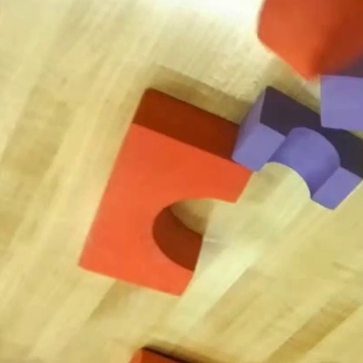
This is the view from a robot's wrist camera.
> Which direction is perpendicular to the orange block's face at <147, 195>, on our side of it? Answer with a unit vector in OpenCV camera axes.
(-0.25, 0.66, -0.71)
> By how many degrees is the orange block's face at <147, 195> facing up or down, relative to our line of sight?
45° down
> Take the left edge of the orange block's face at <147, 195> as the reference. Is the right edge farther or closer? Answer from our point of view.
Closer
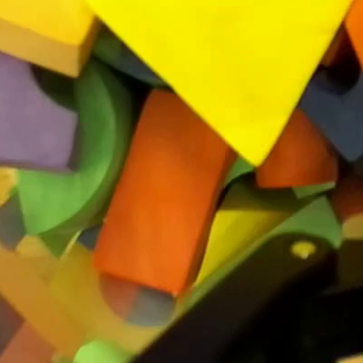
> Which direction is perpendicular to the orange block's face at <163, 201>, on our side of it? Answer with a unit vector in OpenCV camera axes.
(-0.24, 0.14, -0.96)
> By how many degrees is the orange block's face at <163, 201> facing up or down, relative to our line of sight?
10° down
